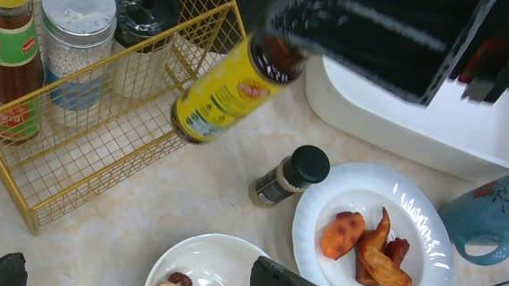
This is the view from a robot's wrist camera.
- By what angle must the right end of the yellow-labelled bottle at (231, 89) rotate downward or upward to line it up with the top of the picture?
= Turn it downward by 38 degrees.
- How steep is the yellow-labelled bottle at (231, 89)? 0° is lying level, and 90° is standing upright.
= 76 degrees.
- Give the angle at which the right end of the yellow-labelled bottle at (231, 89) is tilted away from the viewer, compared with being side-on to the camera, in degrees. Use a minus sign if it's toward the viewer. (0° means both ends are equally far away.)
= -43
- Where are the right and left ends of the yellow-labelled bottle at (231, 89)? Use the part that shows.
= (293, 41) and (177, 133)
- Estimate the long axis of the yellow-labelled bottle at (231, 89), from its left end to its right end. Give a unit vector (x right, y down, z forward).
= (0.64, -0.35, -0.69)
